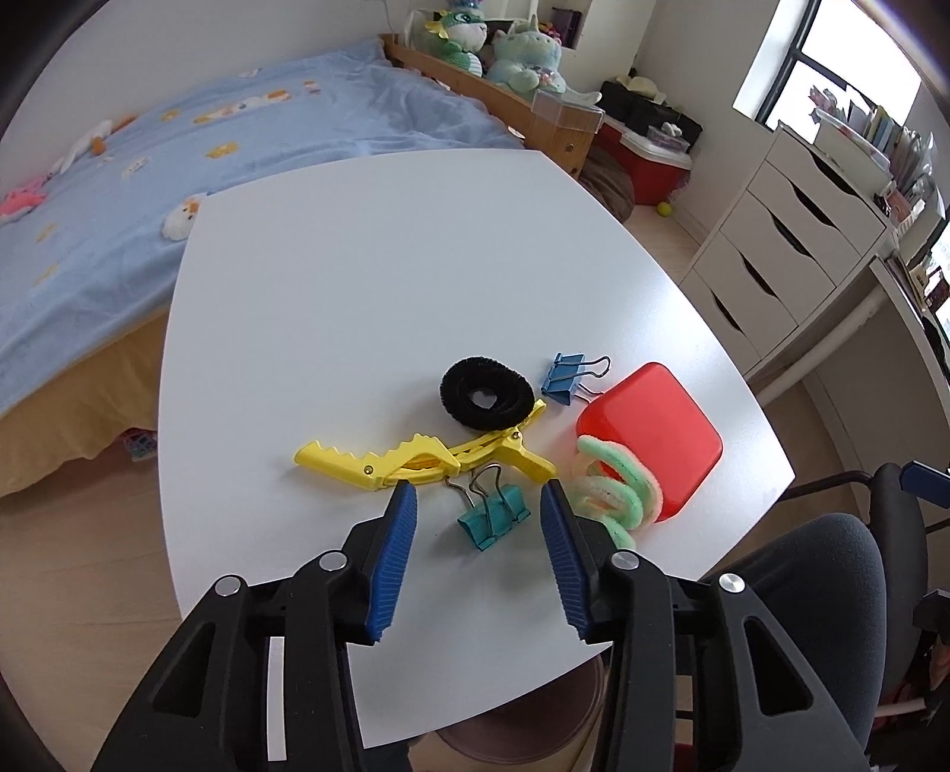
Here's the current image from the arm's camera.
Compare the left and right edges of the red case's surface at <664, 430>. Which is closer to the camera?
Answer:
Left
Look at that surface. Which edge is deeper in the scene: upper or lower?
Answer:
Upper
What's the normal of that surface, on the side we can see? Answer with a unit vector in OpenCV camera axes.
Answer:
(0.18, -0.52, -0.84)
